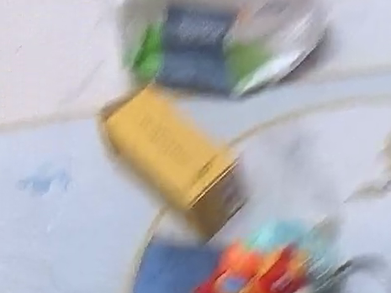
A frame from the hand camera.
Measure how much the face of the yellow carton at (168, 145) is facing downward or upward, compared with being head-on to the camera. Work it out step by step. Normal (right, down, forward): x=-0.22, y=-0.60, z=-0.77
Result: 39° upward.
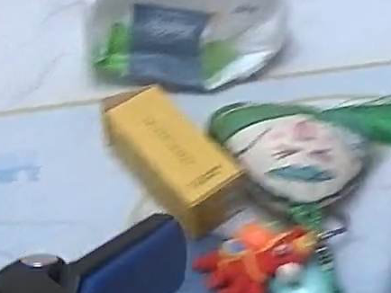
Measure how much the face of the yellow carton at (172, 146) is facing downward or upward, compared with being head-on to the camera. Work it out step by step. Normal (right, down, forward): x=-0.05, y=-0.62, z=-0.78
Result: 38° upward.
